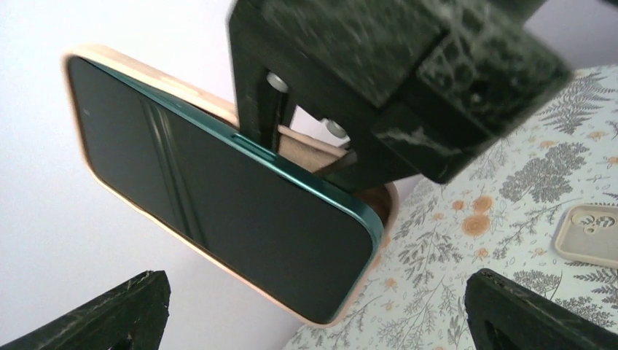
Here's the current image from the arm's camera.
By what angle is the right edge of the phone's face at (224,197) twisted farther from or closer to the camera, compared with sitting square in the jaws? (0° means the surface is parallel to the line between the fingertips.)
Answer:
26 deg closer
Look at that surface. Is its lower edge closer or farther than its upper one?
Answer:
farther
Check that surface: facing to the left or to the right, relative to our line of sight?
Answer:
left
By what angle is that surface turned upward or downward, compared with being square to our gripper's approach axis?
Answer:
6 deg down
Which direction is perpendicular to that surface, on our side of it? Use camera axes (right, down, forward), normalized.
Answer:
[-0.46, 0.47, -0.75]
